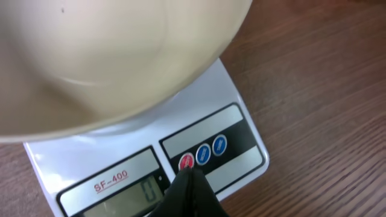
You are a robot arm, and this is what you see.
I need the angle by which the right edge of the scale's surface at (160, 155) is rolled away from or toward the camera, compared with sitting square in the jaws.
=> away from the camera by 12 degrees
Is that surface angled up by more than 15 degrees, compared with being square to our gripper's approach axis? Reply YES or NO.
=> YES
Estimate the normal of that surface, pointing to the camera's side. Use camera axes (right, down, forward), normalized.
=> [0.21, -0.12, -0.97]
